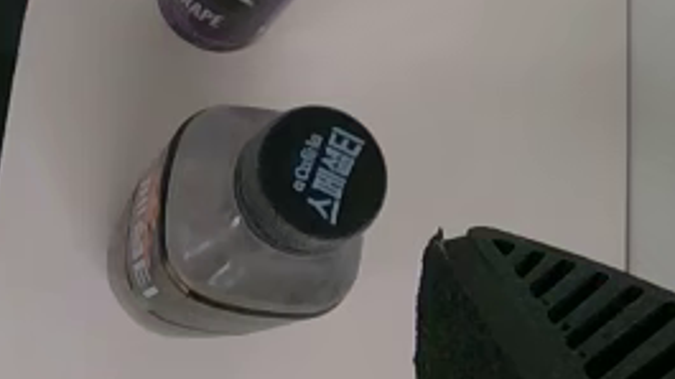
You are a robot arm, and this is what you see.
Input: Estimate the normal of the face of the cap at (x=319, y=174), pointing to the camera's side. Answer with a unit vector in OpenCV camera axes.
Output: [0.38, -0.24, -0.89]
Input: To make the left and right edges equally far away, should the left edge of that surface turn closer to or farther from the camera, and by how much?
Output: Turn it 22° farther from the camera
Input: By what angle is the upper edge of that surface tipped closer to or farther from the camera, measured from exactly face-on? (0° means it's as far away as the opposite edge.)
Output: 16° farther from the camera
